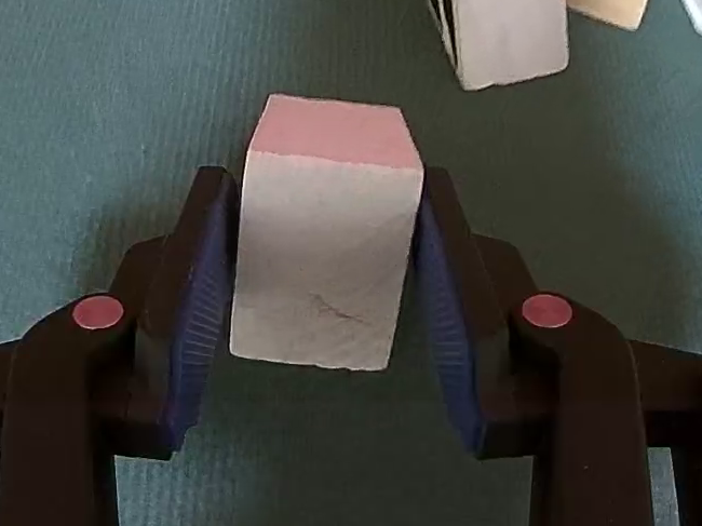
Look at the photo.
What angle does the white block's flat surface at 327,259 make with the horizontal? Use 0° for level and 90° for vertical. 45°
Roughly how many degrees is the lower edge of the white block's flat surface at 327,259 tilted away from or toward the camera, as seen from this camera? 27° away
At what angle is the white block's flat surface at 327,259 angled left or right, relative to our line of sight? 5° left
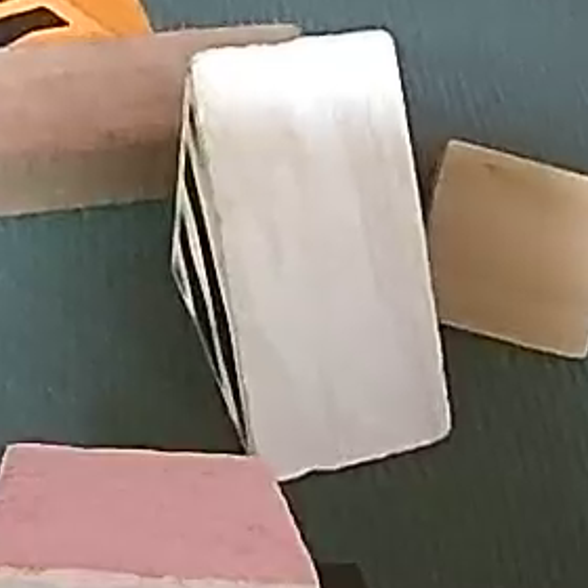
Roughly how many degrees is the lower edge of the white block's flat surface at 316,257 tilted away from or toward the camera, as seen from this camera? 1° away
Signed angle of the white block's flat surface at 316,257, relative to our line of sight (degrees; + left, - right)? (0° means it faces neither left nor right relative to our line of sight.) -21
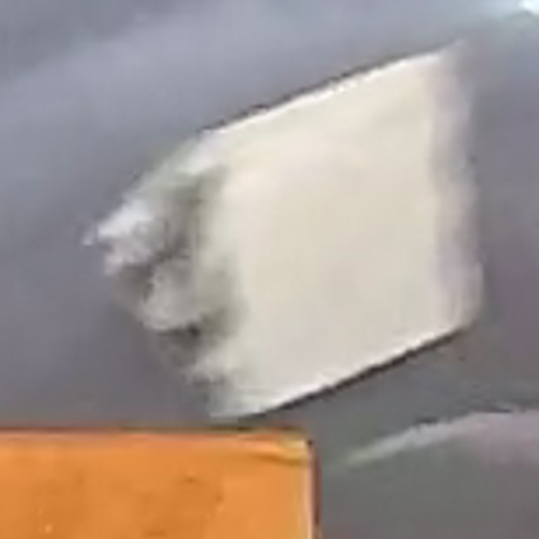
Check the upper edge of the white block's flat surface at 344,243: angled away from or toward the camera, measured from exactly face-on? toward
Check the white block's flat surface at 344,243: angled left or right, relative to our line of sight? right
